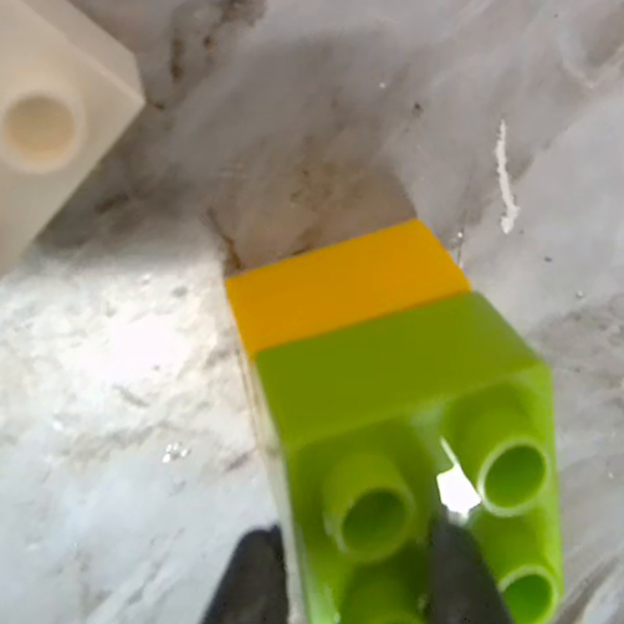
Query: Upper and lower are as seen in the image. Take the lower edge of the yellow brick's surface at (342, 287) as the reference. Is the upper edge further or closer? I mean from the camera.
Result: Further.
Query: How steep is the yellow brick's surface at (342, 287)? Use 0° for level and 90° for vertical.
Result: 90°.
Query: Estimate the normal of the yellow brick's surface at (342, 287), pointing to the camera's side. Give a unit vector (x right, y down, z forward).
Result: (-0.13, -0.81, -0.57)
